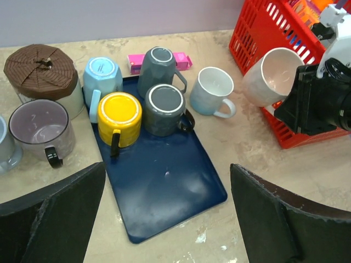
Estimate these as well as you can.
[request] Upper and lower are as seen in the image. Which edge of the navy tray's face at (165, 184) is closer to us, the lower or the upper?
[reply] Lower.
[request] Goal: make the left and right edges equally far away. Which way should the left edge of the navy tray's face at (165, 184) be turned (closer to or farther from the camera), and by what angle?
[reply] Turn it farther from the camera by 10 degrees.
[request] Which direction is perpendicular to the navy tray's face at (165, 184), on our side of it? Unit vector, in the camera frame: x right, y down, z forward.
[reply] x=0.21, y=-0.48, z=-0.85
